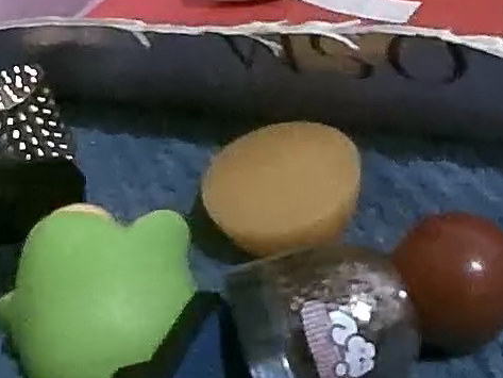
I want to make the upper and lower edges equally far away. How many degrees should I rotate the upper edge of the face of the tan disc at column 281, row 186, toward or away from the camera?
Turn it 44 degrees toward the camera
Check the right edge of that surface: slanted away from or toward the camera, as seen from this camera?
Toward
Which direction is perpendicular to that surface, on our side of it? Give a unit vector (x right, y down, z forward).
[-0.27, -0.67, -0.69]
